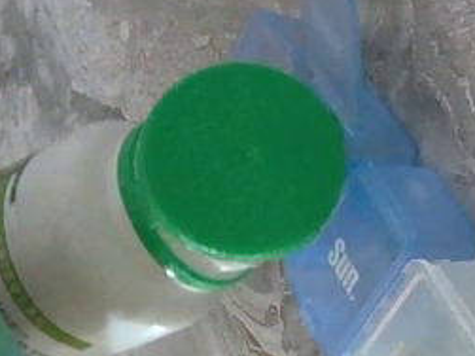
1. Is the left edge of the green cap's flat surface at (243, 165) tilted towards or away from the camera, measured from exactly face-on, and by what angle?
away by 1°
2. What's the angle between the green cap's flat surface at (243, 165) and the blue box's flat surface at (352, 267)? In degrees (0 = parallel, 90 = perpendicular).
62°
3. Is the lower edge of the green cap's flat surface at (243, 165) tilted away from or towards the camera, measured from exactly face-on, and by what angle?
towards by 8°
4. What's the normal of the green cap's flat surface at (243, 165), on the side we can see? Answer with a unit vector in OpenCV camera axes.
(-0.02, -0.12, -0.99)
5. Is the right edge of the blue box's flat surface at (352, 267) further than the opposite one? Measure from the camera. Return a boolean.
false
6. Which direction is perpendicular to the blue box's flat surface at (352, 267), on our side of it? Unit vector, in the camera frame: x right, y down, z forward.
(-0.89, -0.04, -0.45)
